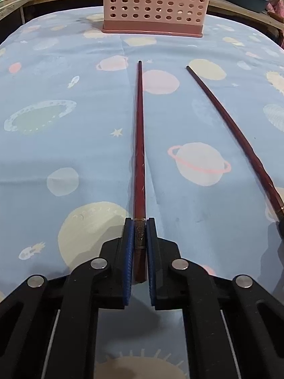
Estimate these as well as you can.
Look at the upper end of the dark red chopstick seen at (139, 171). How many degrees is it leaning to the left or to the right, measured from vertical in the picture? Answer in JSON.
{"direction": "none", "degrees": 0}
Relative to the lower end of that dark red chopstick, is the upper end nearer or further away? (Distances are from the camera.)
further away
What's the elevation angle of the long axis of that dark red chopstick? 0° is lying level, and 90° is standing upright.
1°
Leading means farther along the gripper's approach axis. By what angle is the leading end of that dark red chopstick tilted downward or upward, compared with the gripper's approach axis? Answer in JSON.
{"direction": "up", "degrees": 42}
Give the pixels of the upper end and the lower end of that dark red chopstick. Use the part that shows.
(139, 60) and (139, 282)
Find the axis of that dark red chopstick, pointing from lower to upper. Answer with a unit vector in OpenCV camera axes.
x=-0.01, y=-0.89, z=0.46
